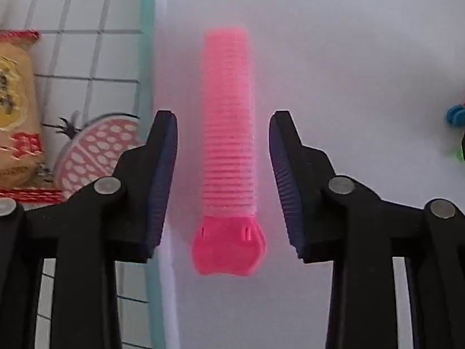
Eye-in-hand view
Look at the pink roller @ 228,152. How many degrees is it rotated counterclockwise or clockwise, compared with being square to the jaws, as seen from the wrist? 0°
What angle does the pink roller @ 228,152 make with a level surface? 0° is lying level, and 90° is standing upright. 3°
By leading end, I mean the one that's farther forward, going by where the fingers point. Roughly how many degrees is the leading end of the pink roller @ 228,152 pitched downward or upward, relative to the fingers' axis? upward by 47°
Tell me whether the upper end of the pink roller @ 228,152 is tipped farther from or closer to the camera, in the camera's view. farther from the camera
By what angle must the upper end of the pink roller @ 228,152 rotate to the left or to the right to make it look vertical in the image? 0°
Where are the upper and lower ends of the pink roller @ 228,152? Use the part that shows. 227,27 and 228,275
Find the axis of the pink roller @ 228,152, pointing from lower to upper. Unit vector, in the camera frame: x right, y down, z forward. [-0.01, -1.00, 0.08]
